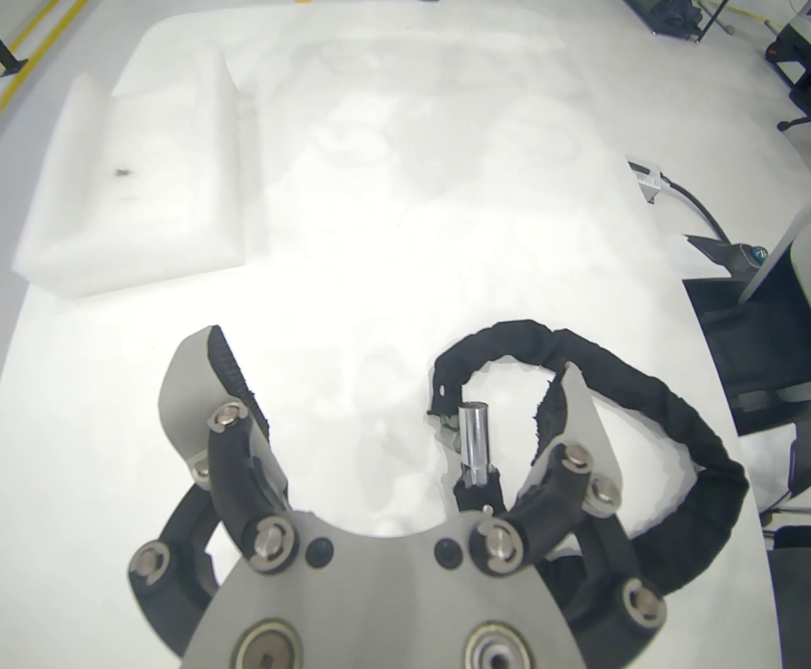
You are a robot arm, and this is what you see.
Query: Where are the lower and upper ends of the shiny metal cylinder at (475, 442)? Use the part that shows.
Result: (478, 486) and (471, 402)
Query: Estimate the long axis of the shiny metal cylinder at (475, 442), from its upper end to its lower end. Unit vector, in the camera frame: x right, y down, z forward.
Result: (0.10, 1.00, -0.01)
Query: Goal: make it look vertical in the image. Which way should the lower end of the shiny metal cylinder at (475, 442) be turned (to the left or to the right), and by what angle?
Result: turn it left by 5 deg
